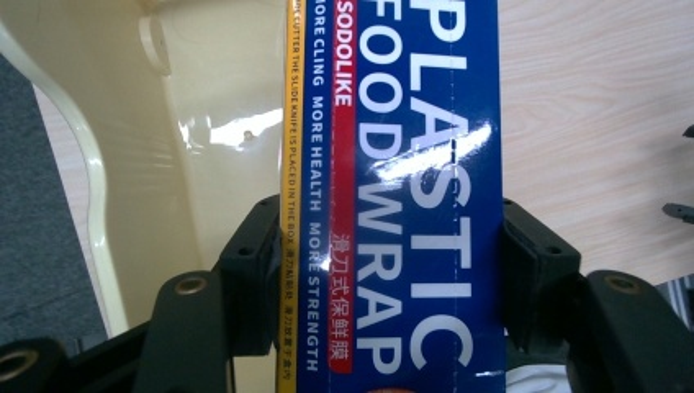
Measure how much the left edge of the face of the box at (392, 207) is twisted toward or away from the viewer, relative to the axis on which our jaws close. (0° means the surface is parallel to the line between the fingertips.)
4 degrees toward

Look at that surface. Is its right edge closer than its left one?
no

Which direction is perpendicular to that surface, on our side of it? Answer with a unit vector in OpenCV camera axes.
[0.07, -0.11, -0.99]

